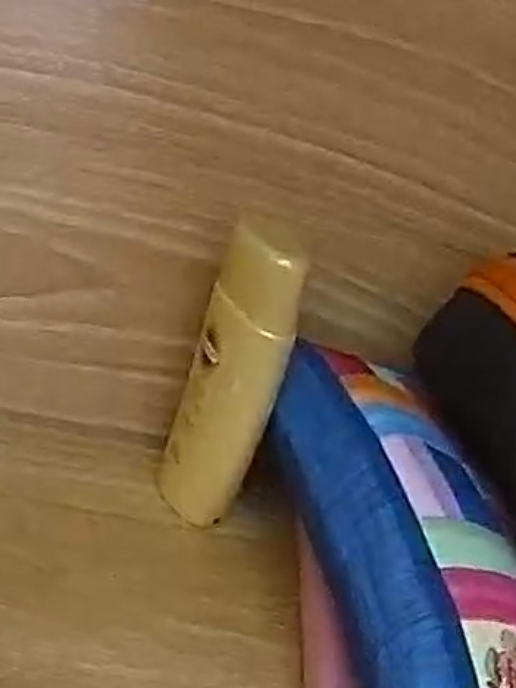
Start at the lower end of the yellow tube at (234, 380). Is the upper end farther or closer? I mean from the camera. Closer.
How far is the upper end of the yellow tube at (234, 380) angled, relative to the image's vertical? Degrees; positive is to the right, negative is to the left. 17
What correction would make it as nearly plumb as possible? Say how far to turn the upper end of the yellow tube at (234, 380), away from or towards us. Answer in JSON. {"turn": "away", "degrees": 1}
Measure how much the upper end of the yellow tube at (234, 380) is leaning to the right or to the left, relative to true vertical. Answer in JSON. {"direction": "left", "degrees": 1}
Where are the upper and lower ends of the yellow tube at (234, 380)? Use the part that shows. (273, 233) and (183, 523)
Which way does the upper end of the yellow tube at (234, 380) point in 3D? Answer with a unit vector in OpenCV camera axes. x=0.32, y=-0.87, z=-0.37
